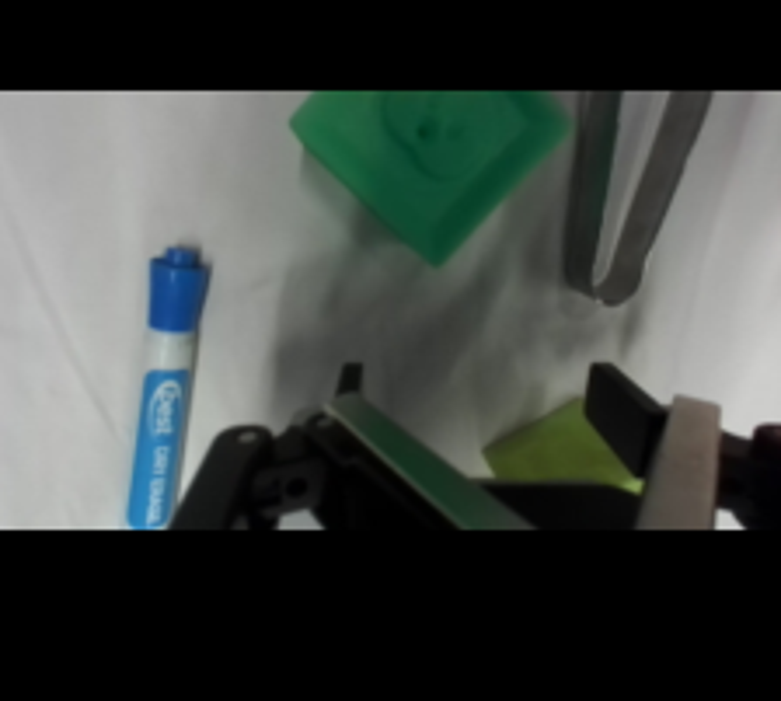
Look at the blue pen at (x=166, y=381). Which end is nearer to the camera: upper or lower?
the upper end
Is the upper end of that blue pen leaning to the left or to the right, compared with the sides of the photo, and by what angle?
to the right by 6 degrees
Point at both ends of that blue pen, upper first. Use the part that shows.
(x=181, y=248) and (x=150, y=529)
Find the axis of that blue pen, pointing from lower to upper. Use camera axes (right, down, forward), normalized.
x=0.22, y=-0.93, z=-0.30
